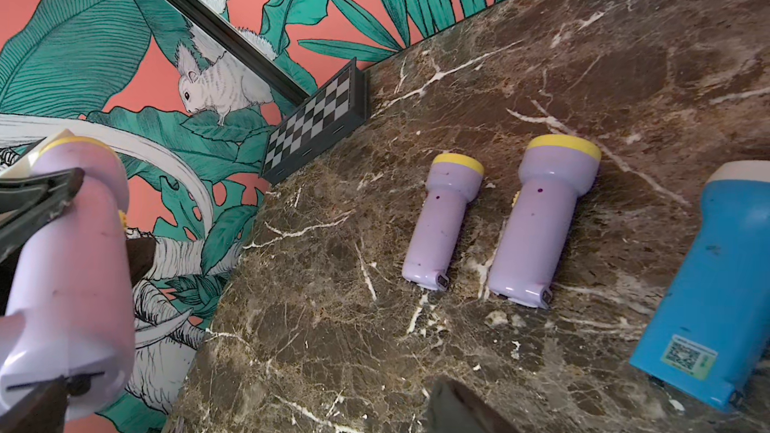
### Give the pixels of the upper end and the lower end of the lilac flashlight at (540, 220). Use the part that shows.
(570, 135) and (512, 301)

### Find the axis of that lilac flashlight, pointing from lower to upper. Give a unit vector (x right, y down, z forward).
x=0.37, y=-0.91, z=0.18

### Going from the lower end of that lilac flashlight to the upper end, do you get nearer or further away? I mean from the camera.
further away

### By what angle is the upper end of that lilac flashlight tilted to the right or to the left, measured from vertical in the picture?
19° right

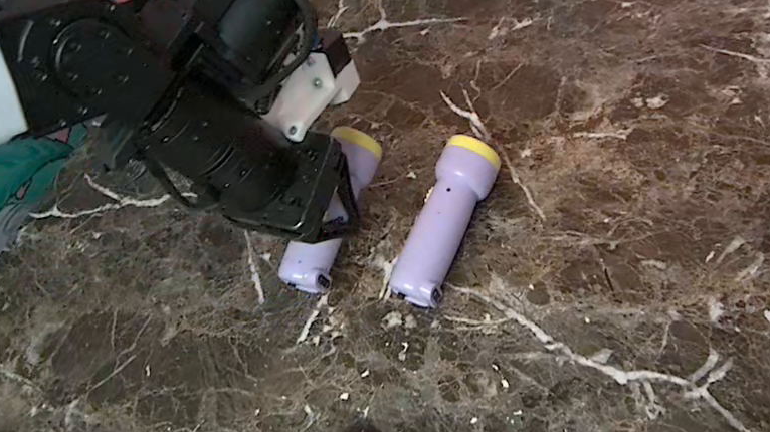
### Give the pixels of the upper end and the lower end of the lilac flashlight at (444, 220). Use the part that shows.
(479, 140) and (409, 302)

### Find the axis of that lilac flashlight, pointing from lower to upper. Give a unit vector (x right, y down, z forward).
x=0.44, y=-0.87, z=0.22

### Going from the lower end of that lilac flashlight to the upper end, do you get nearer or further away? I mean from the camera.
further away

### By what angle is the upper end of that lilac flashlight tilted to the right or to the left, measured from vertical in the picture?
23° right

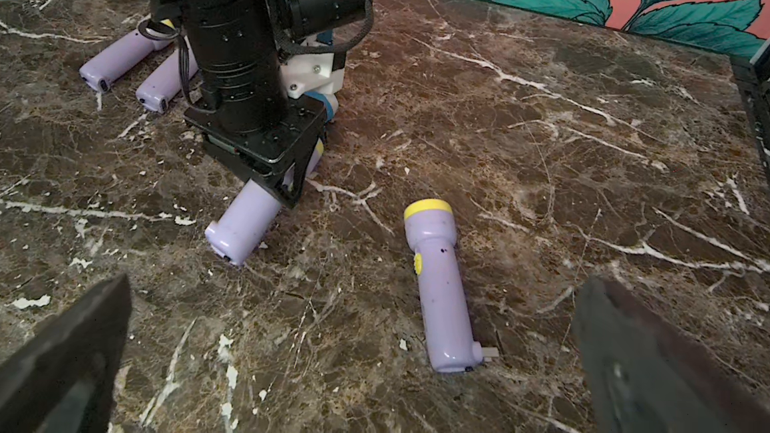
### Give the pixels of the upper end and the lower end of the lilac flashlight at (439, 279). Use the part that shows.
(425, 199) and (454, 372)

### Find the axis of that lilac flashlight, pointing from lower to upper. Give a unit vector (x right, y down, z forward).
x=-0.09, y=-0.91, z=0.41

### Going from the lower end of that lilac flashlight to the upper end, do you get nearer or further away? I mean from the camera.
further away

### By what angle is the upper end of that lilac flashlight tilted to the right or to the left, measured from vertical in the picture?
9° left

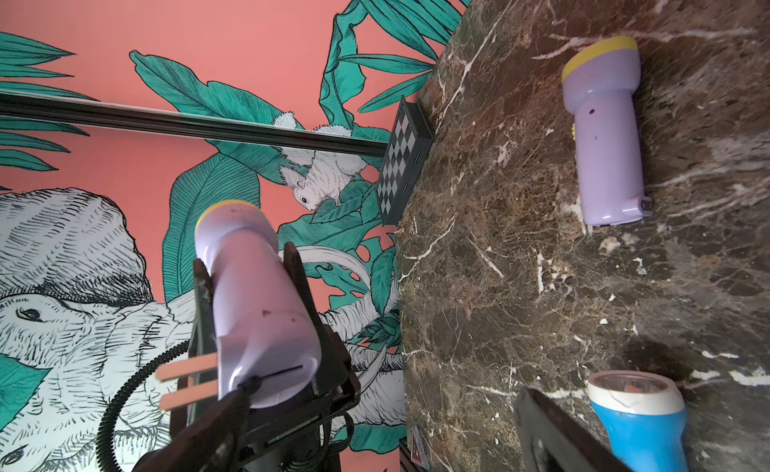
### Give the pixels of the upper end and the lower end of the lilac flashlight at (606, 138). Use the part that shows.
(596, 42) and (615, 224)

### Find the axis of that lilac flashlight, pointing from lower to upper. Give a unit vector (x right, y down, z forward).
x=-0.08, y=-0.99, z=0.07

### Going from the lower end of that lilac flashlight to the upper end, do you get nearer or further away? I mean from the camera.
further away

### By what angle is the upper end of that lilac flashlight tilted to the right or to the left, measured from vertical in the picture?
6° left

